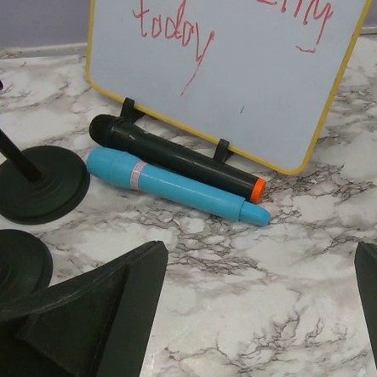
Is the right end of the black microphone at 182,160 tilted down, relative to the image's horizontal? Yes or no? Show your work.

Ends: right 262,193; left 90,123
Result: yes

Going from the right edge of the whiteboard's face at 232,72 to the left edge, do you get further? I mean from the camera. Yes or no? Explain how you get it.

Normal (right, down, forward): [-0.52, 0.28, -0.80]
Result: yes

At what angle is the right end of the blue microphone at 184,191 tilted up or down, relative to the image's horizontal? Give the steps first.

Ends: right 269,220; left 87,158
Result: down by 19°

